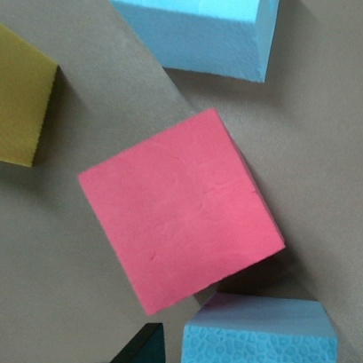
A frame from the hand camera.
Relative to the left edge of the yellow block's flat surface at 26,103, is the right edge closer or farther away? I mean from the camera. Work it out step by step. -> Normal (right, down, forward): (0.92, 0.23, -0.30)
Result: Farther away.
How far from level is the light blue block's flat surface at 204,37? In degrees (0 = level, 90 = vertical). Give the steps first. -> Normal (right, down, forward): (-0.18, 0.98, -0.07)
Up: (-0.29, -0.11, -0.95)
Result: 89°.
